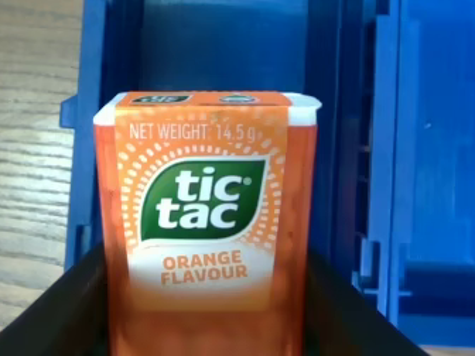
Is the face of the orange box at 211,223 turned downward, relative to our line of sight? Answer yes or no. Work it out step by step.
Normal (right, down, forward): [0.09, 0.30, -0.95]
Result: yes
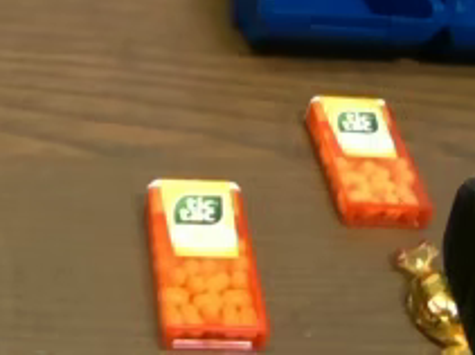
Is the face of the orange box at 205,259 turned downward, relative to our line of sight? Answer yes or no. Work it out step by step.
Normal (right, down, forward): [0.19, -0.62, -0.76]
Result: no
